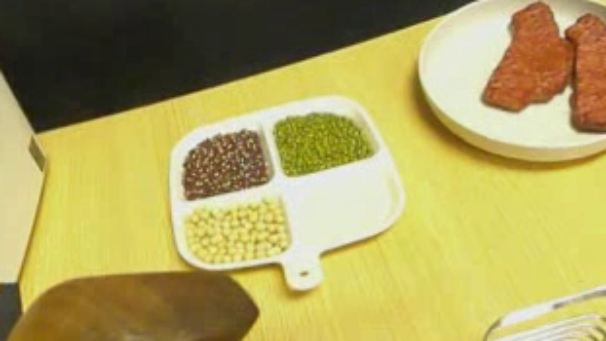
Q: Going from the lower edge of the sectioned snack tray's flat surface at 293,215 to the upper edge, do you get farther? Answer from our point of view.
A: Yes.
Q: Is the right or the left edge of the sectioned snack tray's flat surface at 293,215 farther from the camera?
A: Left.
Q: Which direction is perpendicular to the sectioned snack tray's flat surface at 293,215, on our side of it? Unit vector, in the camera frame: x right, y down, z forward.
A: [-0.12, -0.67, -0.73]
